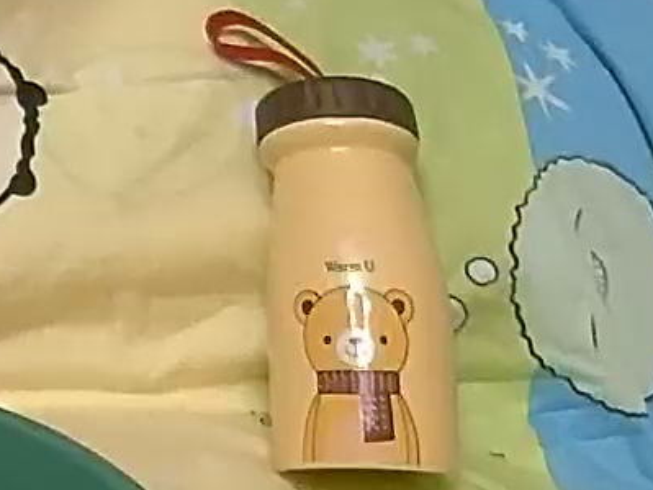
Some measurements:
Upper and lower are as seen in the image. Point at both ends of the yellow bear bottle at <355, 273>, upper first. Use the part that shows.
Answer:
<326, 77> and <369, 471>
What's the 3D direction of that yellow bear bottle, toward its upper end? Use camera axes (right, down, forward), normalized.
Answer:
[-0.07, -0.92, 0.38]
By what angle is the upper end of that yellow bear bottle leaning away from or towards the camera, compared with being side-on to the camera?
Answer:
away from the camera by 22°
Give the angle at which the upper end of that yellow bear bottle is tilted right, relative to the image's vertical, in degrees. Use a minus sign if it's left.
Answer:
-6
